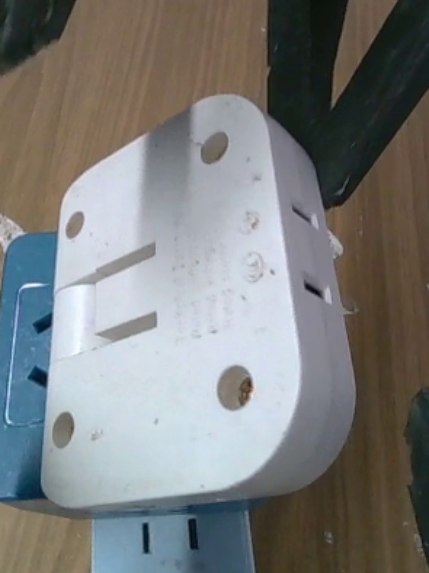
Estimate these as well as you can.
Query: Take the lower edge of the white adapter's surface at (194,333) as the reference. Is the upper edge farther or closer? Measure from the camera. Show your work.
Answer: Normal (right, down, forward): [-0.60, -0.27, -0.75]
Result: Farther.
